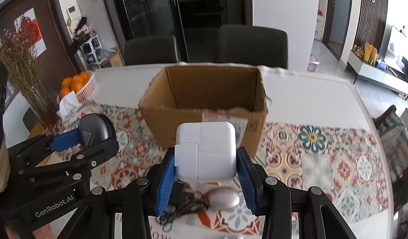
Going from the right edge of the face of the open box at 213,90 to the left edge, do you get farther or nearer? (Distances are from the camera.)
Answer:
farther
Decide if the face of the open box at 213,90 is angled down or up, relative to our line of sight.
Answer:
down
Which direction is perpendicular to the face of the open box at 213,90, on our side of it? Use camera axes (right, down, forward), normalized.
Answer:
x=-0.28, y=0.71, z=-0.65
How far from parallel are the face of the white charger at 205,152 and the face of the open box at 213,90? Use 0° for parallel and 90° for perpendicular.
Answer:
65 degrees
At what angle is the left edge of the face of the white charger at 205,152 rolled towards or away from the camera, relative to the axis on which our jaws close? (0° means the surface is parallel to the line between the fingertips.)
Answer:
4 degrees away from the camera
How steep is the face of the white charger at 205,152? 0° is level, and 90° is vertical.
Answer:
23 degrees
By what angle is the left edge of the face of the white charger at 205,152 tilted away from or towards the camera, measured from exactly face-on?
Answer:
4 degrees away from the camera
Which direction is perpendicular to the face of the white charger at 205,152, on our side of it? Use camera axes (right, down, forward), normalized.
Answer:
x=-0.08, y=-0.31, z=-0.95
